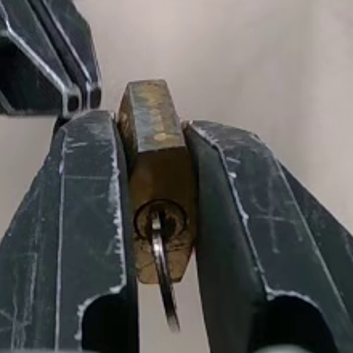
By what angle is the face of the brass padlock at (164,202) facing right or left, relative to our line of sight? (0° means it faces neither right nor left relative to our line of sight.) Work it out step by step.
Normal (right, down, forward): [0.26, 0.40, -0.88]
Result: 16° right
